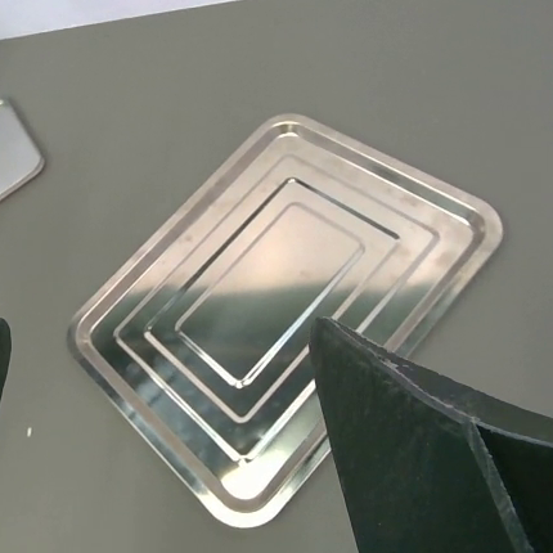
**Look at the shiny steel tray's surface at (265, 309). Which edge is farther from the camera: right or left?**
Left.

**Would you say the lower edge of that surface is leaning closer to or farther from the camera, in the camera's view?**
Closer.

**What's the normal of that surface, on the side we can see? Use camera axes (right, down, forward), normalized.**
(-0.12, -0.44, -0.89)

